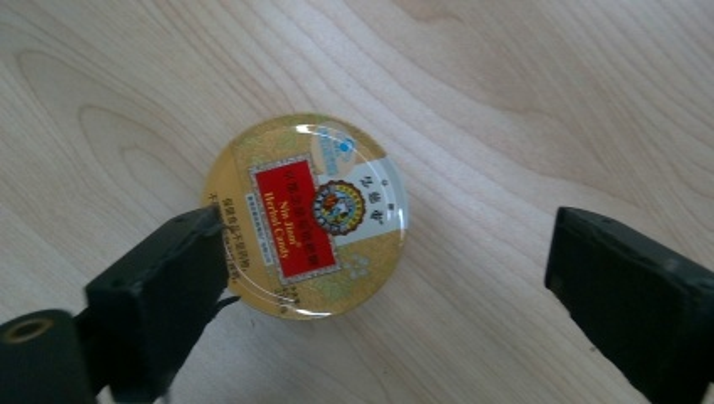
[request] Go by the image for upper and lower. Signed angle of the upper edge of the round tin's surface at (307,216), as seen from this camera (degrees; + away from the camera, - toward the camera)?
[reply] -4
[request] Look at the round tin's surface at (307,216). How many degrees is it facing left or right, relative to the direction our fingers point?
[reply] Right by 2°
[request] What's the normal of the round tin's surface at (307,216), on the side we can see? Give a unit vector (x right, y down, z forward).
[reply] [0.04, 0.02, -1.00]
